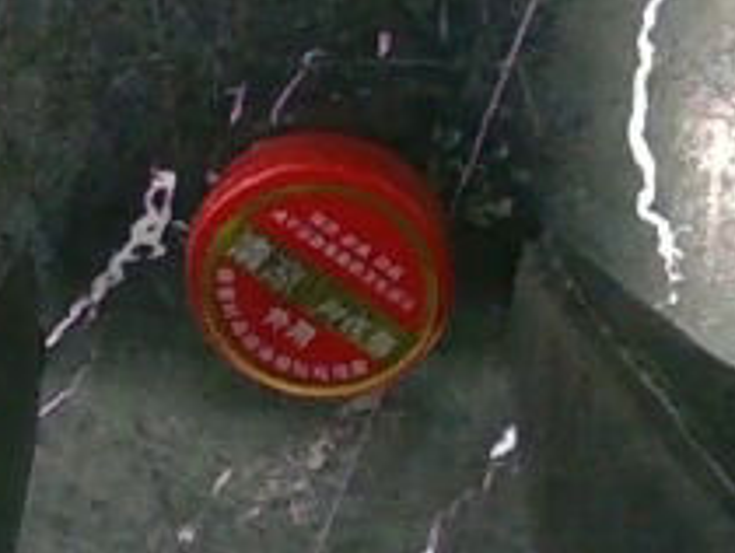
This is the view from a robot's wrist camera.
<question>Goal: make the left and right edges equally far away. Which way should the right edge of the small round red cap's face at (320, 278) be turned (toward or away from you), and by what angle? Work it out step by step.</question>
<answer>Normal (right, down, forward): (-0.06, 0.44, -0.90)
Result: turn it 6° away from me</answer>
